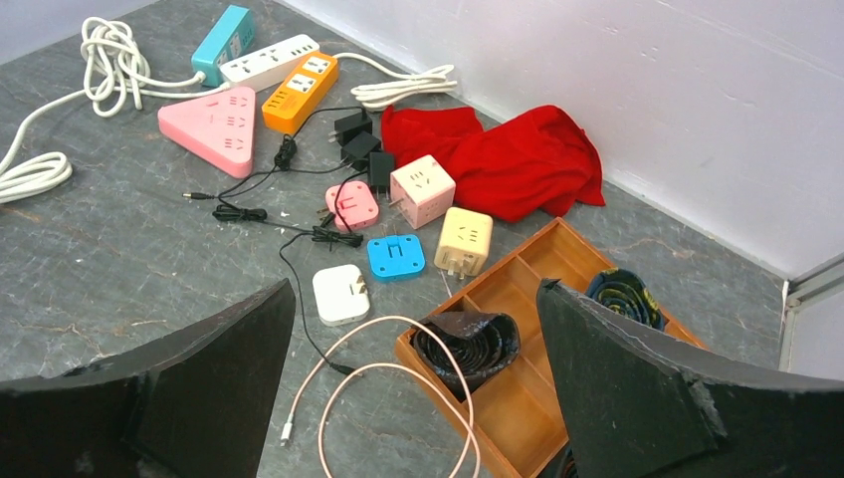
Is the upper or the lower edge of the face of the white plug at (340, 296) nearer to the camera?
Lower.

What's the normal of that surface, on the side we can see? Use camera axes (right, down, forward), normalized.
[0.13, -0.53, -0.84]

